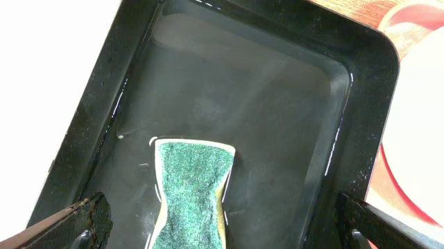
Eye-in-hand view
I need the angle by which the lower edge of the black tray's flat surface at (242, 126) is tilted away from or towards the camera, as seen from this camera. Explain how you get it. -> Normal (right, down, forward): (0.13, -0.07, -0.99)
Result: towards the camera by 4°
